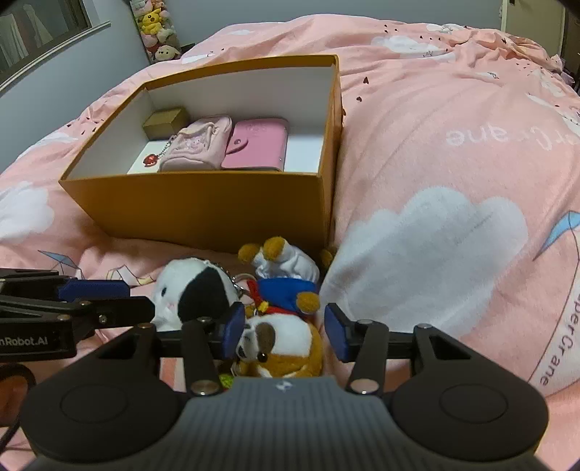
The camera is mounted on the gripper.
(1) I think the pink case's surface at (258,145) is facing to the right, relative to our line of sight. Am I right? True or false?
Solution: False
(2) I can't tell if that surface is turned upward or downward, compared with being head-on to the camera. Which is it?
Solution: Upward
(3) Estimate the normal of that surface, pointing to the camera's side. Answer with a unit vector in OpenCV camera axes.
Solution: [-0.09, -0.53, -0.85]
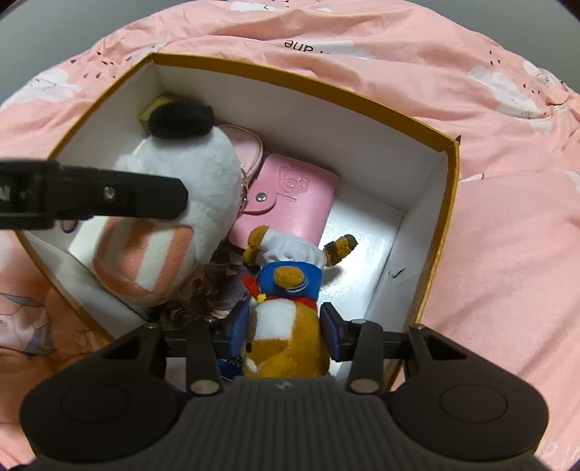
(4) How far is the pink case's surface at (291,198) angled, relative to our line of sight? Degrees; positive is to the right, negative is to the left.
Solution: 3
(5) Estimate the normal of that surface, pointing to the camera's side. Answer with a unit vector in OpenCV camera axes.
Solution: [0.05, -0.34, -0.94]
